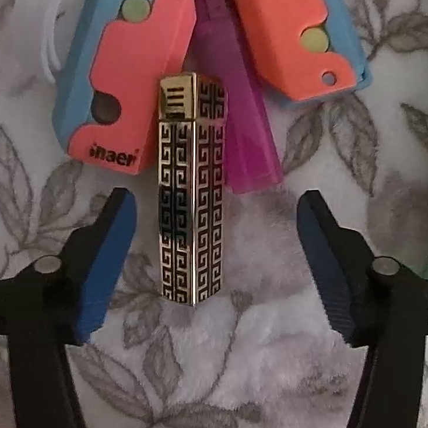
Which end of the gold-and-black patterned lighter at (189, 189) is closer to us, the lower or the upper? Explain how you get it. Ends: upper (187, 72); lower (193, 305)
Axis, lower to upper (right, down, forward): [-0.02, -0.98, -0.21]
Result: Upper.
